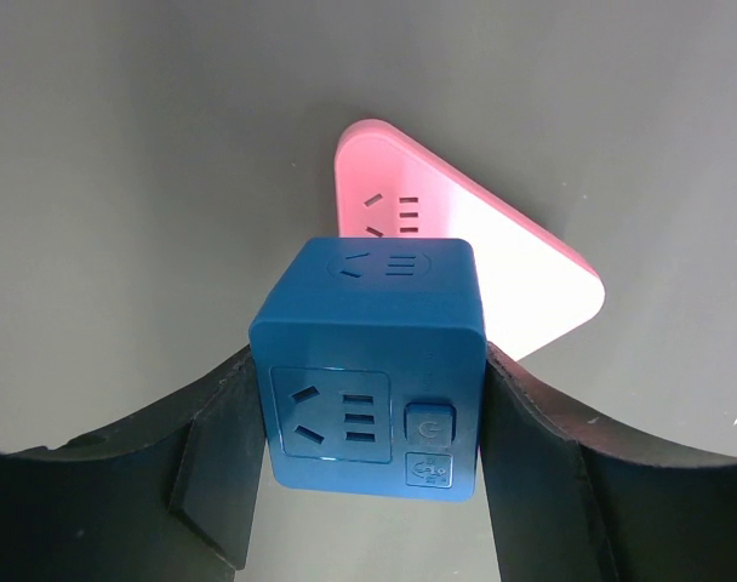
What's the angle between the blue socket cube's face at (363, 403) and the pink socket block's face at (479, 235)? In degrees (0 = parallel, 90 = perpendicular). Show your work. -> Normal (right, down, forward): (-0.13, 0.39, -0.91)
Other normal: (0.01, 0.45, -0.89)
Result: 9°
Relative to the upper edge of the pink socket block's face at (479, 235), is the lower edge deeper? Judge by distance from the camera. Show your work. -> Normal (right, down, forward): (0.01, 0.45, -0.89)
Result: yep
